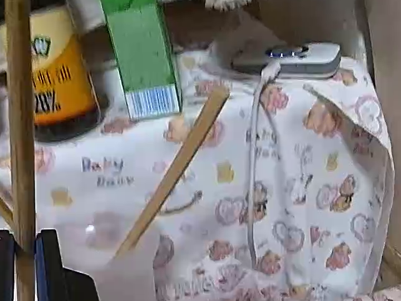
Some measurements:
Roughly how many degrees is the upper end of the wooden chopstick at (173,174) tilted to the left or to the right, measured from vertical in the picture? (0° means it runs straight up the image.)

32 degrees right

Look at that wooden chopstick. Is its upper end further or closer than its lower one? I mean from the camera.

Closer

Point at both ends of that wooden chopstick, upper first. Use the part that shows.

(224,86) and (117,259)

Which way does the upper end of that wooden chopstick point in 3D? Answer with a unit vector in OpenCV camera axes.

x=0.44, y=-0.68, z=-0.59

